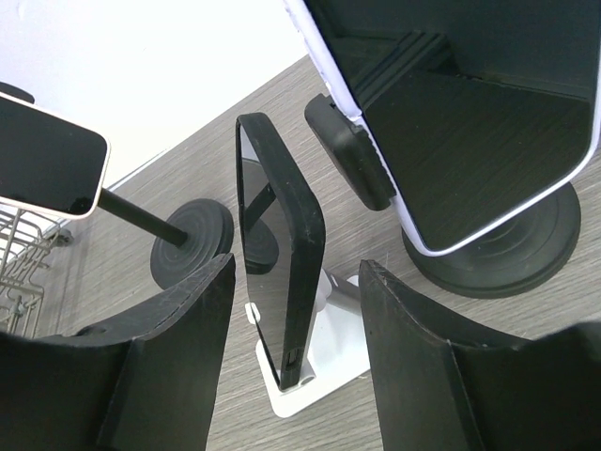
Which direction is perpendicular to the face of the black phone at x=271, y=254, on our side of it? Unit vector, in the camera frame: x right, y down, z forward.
[-0.92, 0.23, -0.30]

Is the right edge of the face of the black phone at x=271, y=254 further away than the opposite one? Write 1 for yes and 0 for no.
0

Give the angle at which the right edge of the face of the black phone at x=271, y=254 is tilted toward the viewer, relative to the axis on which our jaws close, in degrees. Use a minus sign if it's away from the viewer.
67

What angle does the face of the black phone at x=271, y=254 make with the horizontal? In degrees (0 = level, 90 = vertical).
53°.

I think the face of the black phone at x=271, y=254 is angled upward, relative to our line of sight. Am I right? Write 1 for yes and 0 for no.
0

